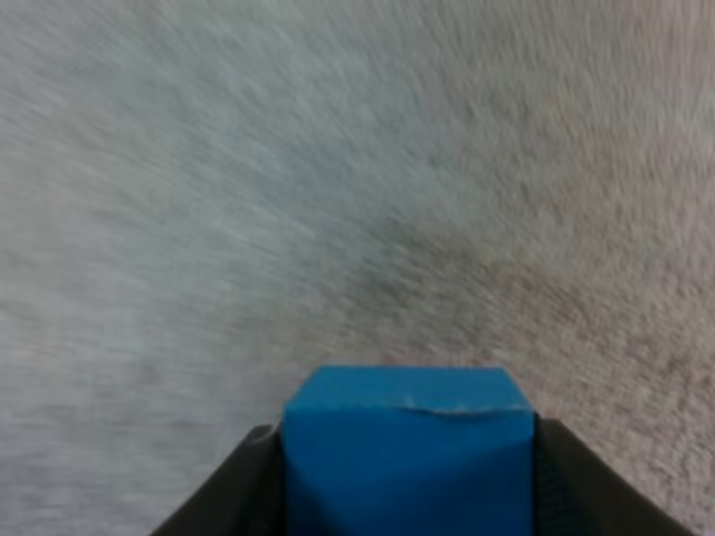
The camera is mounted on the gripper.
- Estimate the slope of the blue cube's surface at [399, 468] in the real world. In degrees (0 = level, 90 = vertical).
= 4 degrees
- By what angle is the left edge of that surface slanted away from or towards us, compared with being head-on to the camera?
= 0 degrees
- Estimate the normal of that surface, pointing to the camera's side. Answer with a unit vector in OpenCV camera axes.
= x=-0.06, y=-0.04, z=-1.00
